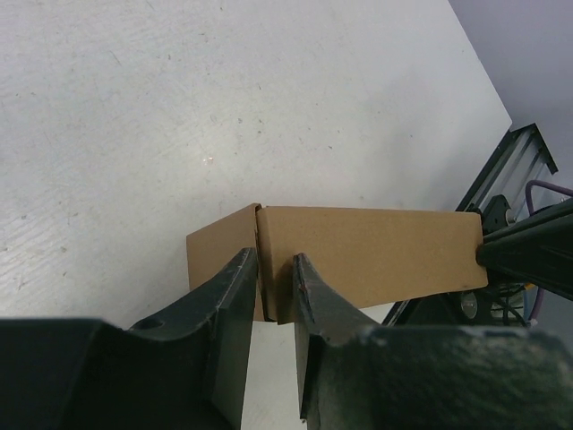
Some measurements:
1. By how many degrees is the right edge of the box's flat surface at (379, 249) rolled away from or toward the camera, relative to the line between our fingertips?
away from the camera by 34°
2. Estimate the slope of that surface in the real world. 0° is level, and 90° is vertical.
0°
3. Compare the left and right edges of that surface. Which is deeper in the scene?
the right edge
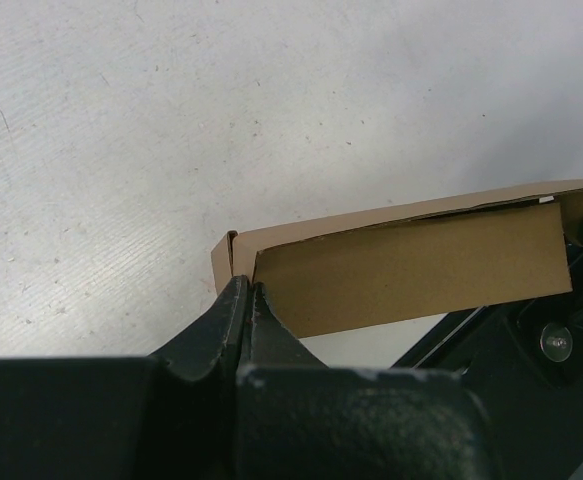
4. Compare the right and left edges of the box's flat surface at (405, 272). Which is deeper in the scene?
the right edge
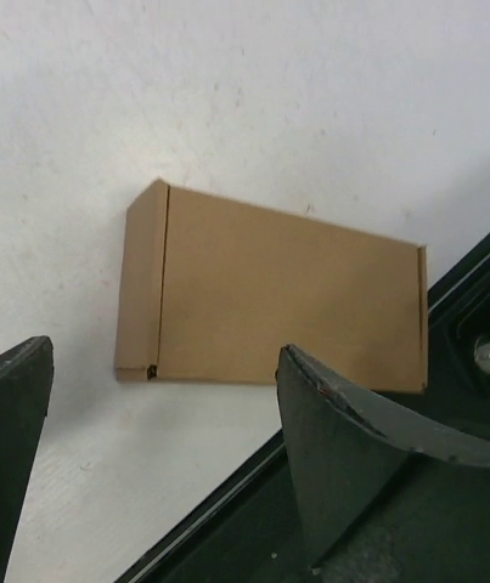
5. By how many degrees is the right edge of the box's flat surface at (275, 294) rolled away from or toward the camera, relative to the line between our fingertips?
away from the camera by 25°
